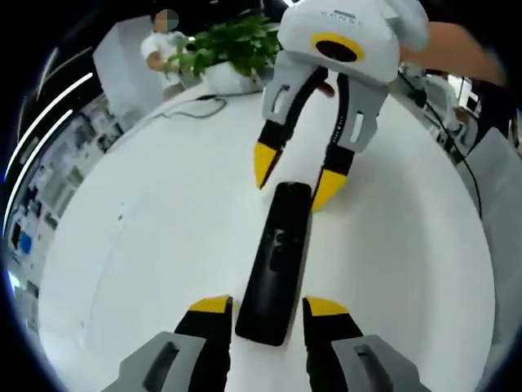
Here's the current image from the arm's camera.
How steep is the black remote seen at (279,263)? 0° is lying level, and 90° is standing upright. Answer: 0 degrees.
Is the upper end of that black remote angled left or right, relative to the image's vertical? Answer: Right.
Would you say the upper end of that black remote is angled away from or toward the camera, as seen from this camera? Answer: Away.
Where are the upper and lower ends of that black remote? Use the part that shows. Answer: (296,182) and (258,342)
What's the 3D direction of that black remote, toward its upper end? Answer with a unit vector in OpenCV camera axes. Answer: x=0.27, y=-0.76, z=0.59
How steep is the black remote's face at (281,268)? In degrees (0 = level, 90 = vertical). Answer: 6 degrees.
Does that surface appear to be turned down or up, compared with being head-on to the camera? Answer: Up.
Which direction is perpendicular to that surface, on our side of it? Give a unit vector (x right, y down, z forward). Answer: x=-0.06, y=-0.63, z=-0.78
